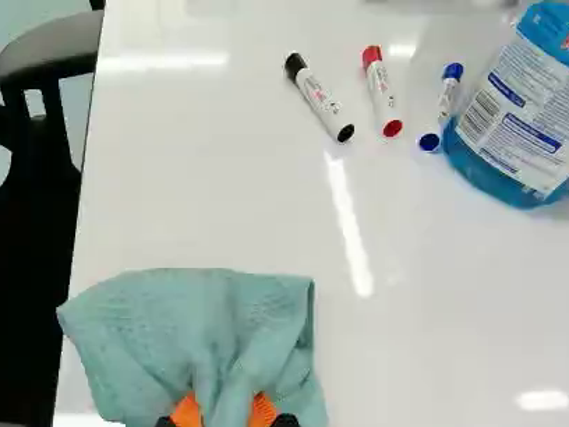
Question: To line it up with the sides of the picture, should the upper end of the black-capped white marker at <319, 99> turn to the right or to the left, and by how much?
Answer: turn it 37 degrees right

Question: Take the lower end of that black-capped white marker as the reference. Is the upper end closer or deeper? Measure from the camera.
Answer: deeper

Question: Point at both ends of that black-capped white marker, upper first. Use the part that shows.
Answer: <287, 57> and <349, 138>

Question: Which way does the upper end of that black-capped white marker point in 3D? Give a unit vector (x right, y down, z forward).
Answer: [-0.42, -0.69, 0.59]

